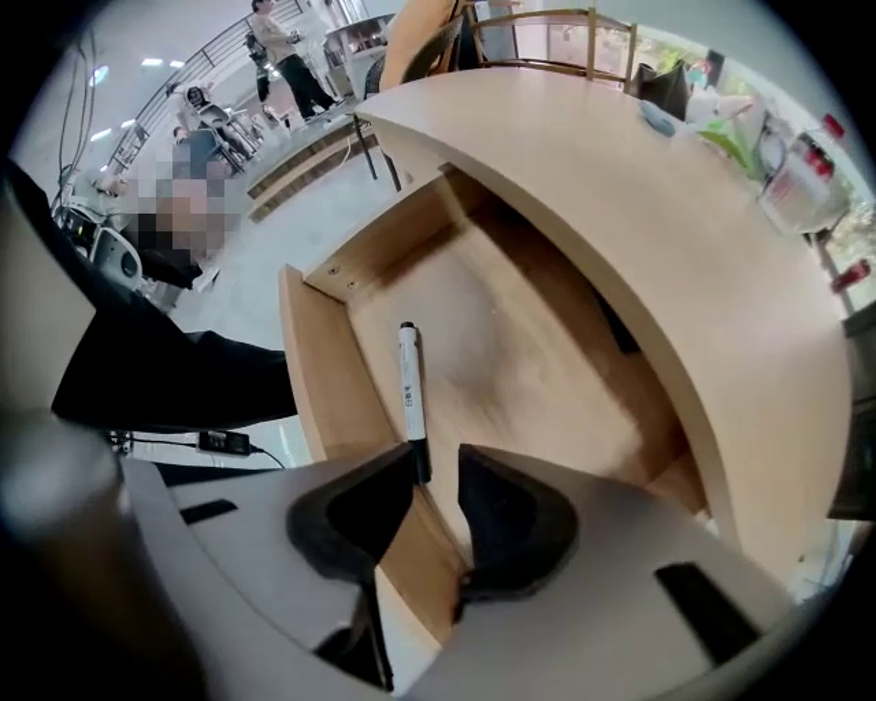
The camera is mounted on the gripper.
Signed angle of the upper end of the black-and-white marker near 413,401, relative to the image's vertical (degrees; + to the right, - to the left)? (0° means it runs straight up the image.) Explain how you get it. Ends: upper 405,322; lower 424,483
Result: -7
